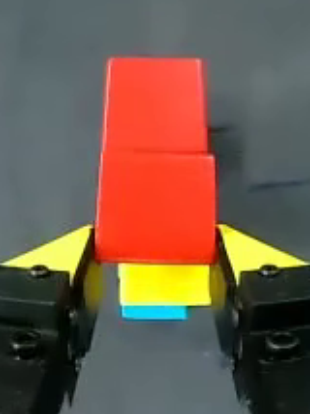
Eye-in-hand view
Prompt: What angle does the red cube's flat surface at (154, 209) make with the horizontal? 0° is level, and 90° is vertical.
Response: 8 degrees

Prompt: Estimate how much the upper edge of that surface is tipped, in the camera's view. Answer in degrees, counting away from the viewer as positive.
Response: 1

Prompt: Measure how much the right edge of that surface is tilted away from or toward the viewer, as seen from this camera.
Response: toward by 1 degree

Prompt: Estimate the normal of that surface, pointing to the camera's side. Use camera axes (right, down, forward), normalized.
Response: [-0.02, -0.02, -1.00]

